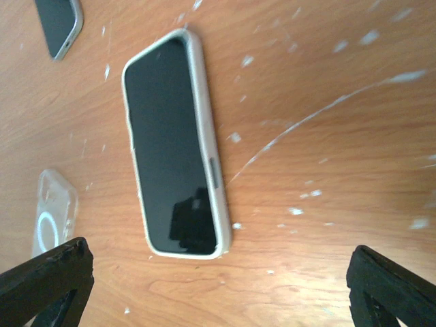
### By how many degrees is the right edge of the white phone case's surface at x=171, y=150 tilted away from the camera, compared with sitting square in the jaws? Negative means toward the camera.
-36

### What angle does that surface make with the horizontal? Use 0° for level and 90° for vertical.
1 degree

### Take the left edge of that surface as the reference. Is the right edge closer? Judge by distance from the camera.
yes

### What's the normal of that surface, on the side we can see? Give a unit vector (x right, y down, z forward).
(-0.60, 0.06, -0.80)

